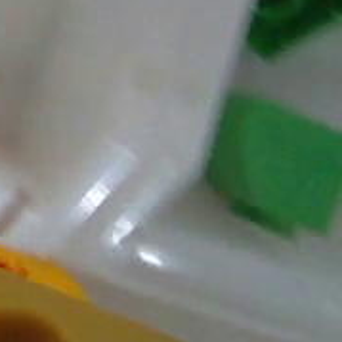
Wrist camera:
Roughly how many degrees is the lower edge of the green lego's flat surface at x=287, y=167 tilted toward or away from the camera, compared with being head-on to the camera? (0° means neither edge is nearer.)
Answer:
8° away from the camera
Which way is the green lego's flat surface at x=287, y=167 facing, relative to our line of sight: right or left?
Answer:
right
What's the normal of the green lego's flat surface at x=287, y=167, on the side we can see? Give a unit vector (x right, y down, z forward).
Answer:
x=0.30, y=0.15, z=-0.94
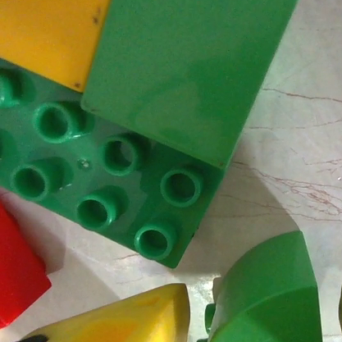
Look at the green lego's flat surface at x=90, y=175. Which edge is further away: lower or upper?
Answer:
the lower edge
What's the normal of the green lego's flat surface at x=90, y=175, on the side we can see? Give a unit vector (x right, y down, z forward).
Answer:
x=-0.29, y=0.23, z=-0.93
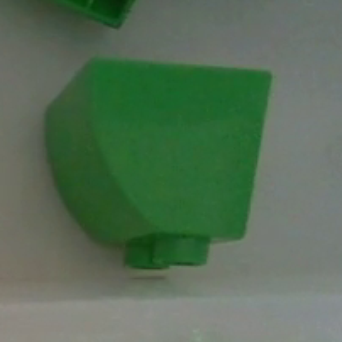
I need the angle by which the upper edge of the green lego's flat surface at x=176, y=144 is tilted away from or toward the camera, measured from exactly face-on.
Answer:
10° away from the camera
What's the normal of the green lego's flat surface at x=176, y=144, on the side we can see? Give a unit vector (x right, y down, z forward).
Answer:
x=0.31, y=-0.14, z=-0.94
